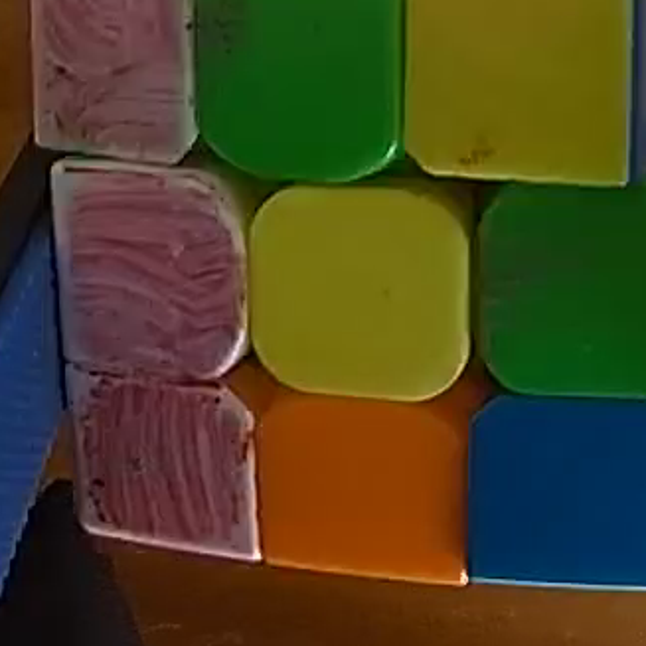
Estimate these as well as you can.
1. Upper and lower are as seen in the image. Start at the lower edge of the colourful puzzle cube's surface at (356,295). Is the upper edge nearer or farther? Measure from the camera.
nearer
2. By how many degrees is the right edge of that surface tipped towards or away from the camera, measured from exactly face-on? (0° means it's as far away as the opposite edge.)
13° towards the camera
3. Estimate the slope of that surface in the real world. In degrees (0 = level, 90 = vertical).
7°
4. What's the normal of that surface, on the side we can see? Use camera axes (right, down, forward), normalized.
(-0.24, 0.31, -0.92)
